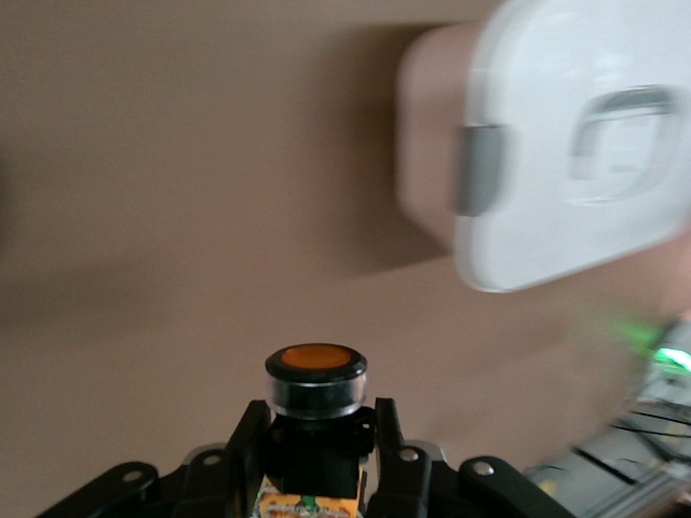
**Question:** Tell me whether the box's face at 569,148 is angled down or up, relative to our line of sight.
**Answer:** down

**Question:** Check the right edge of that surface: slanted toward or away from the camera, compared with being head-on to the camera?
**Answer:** away

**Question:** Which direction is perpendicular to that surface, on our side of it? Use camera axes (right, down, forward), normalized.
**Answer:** x=0.45, y=0.39, z=-0.80

